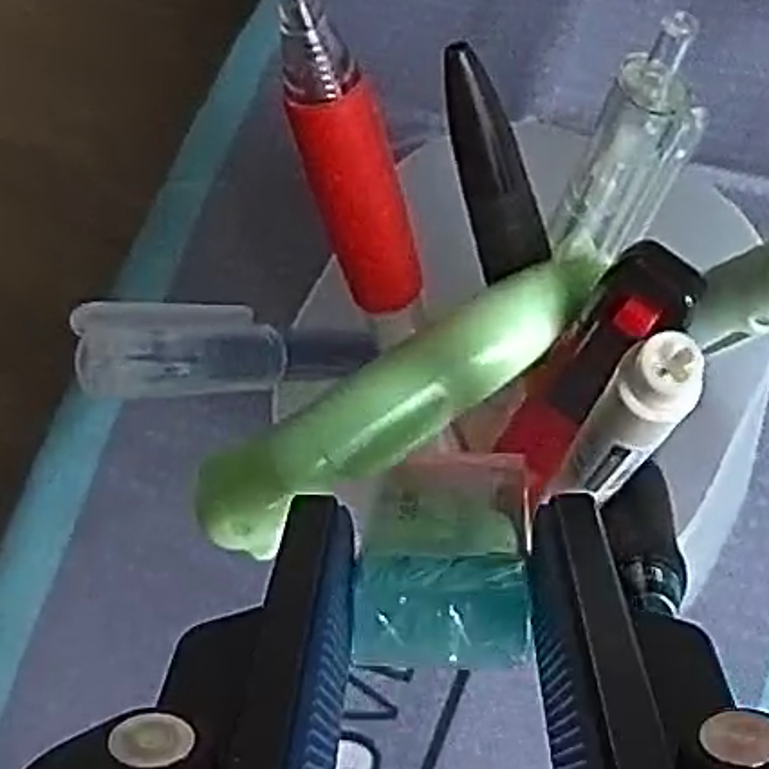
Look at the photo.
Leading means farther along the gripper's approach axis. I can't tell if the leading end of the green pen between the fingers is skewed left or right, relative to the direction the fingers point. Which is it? right
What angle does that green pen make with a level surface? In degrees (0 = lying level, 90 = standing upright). 6°
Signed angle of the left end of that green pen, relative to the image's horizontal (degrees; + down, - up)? 32
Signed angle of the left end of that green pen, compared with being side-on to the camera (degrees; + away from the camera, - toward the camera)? -3
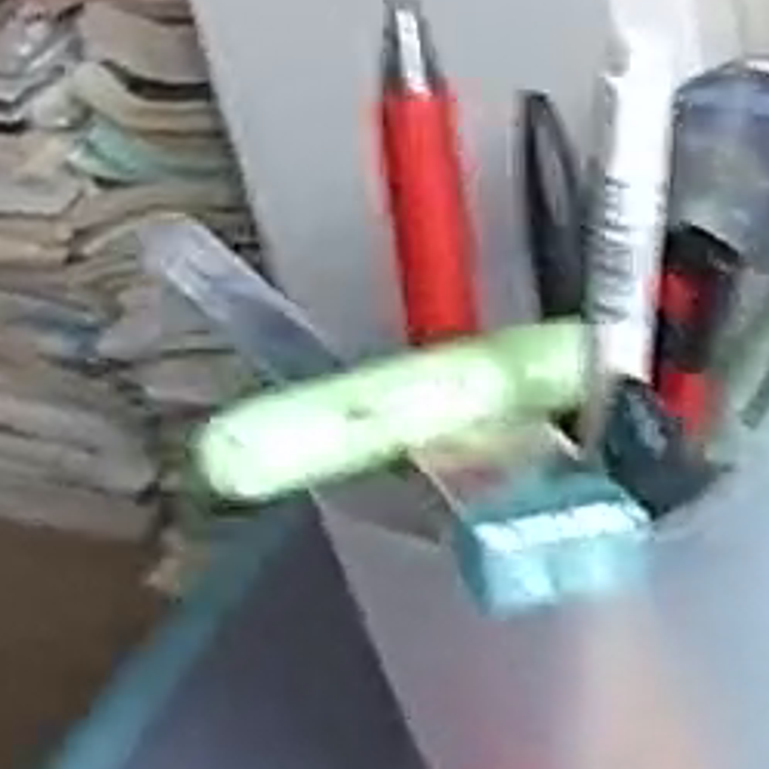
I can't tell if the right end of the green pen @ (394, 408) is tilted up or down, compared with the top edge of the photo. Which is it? up
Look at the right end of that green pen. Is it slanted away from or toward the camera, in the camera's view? away
